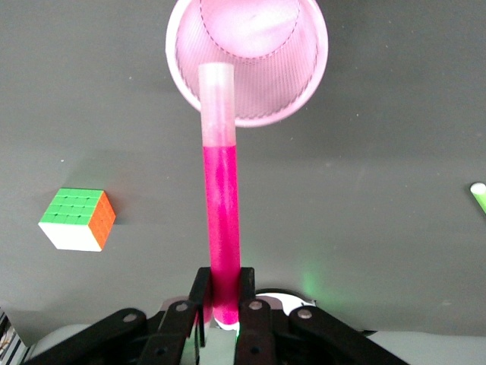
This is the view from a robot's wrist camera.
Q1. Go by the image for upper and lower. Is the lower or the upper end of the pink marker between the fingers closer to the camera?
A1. Upper

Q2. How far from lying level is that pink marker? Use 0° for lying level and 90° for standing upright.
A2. 33°

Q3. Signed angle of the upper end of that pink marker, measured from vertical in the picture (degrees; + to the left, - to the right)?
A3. 3

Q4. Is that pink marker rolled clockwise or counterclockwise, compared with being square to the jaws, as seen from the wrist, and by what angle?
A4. CCW by 1°

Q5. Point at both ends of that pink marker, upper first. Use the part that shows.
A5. [215, 63] and [228, 328]

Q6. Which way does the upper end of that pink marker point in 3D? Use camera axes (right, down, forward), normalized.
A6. (-0.03, -0.97, -0.22)

